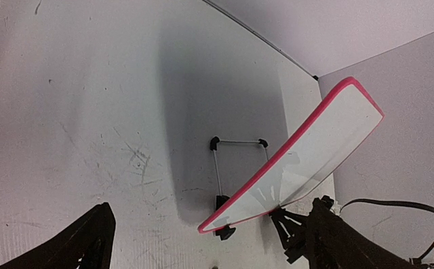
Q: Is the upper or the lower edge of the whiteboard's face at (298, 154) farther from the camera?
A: the lower edge
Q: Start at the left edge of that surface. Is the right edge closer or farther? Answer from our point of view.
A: farther
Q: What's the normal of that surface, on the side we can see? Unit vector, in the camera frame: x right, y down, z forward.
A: x=0.44, y=0.72, z=-0.54
